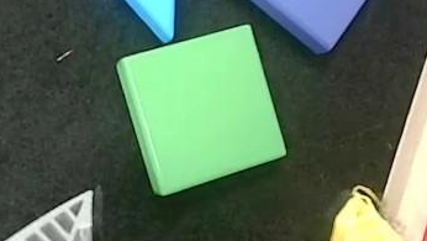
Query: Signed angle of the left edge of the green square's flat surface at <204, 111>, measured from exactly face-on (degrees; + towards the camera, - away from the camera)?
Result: 17
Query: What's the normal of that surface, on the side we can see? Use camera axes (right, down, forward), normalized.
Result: [0.31, -0.01, -0.95]
